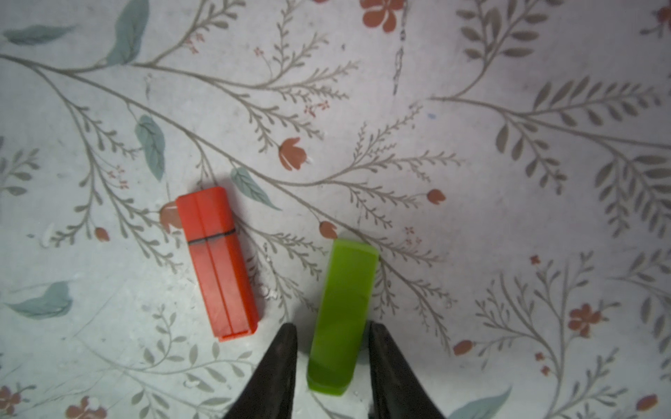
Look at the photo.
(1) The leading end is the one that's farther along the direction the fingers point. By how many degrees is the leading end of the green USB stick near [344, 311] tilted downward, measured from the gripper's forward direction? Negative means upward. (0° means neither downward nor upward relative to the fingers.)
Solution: -68
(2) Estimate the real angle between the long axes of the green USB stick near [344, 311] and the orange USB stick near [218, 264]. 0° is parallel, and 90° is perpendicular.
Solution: 25 degrees
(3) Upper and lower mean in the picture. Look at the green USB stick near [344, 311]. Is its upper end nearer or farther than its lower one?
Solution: nearer
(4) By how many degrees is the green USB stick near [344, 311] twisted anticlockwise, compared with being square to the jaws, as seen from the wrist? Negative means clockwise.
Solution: -12
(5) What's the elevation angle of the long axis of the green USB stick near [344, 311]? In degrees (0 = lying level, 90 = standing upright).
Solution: 1 degree
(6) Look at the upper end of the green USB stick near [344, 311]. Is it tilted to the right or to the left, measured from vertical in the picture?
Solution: right
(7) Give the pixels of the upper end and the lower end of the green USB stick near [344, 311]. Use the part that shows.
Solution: [357, 242] and [327, 395]
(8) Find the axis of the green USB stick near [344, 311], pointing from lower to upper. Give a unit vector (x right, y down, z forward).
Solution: x=0.20, y=-0.98, z=-0.10
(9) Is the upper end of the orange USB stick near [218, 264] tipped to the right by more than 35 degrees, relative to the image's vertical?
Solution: no
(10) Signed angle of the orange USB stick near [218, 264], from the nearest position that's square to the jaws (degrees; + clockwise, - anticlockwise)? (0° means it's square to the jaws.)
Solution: -15
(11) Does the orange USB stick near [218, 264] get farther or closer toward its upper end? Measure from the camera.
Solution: closer
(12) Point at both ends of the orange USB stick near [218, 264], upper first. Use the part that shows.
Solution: [197, 191] and [240, 340]
